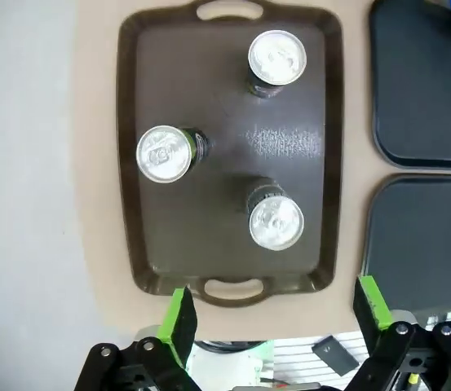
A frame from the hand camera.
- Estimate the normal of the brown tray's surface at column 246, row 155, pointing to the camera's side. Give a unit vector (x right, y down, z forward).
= x=-0.05, y=0.23, z=-0.97
